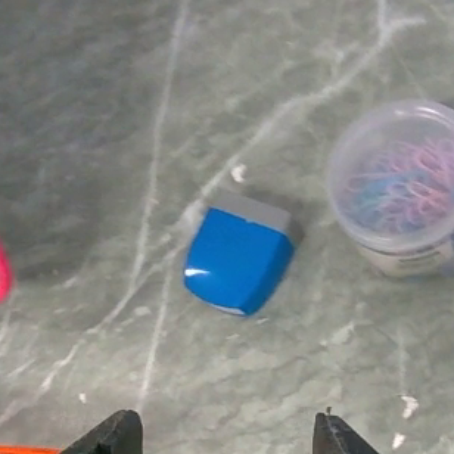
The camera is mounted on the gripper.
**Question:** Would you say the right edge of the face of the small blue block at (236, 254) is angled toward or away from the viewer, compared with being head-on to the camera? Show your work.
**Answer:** Normal (right, down, forward): [-0.37, -0.34, -0.86]
Result: Toward the viewer

